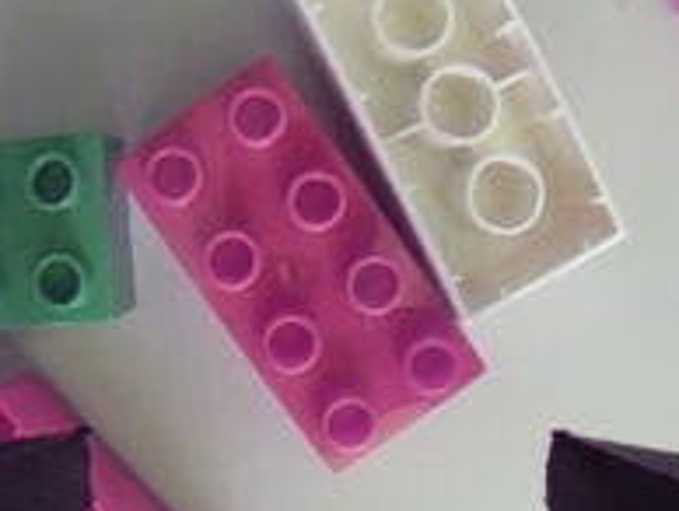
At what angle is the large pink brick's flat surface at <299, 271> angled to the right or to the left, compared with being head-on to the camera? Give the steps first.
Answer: Normal (right, down, forward): x=0.07, y=0.04, z=-1.00
Result: 1° right
